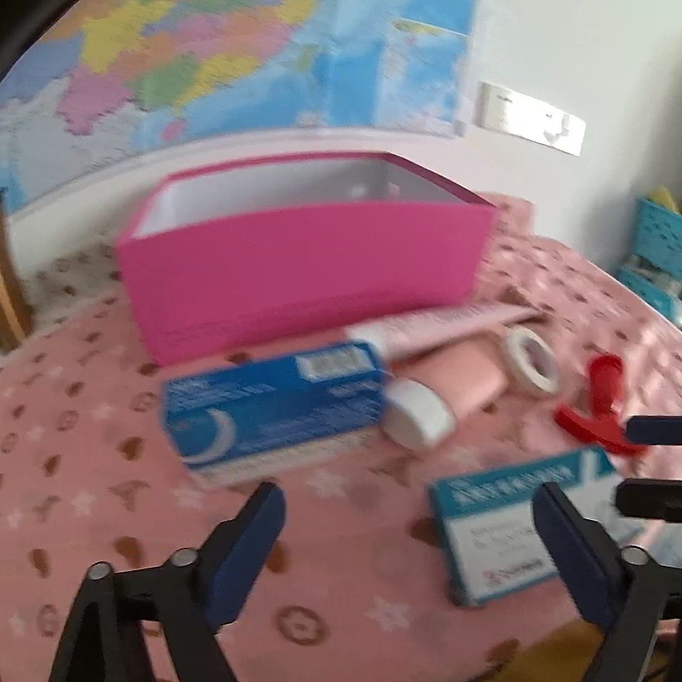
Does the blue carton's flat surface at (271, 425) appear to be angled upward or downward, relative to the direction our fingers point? Down.
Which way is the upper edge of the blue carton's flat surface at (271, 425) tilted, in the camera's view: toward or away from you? Toward.
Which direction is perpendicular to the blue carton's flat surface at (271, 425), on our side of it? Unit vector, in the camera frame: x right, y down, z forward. x=0.28, y=0.57, z=-0.77
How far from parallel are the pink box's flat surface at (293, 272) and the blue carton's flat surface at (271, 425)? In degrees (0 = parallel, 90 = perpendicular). 3 degrees.
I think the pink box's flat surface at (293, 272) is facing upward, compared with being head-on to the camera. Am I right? No.
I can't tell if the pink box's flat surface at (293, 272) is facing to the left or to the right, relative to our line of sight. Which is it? Right.
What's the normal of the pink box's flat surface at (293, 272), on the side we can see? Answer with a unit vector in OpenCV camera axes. x=0.29, y=0.61, z=-0.74
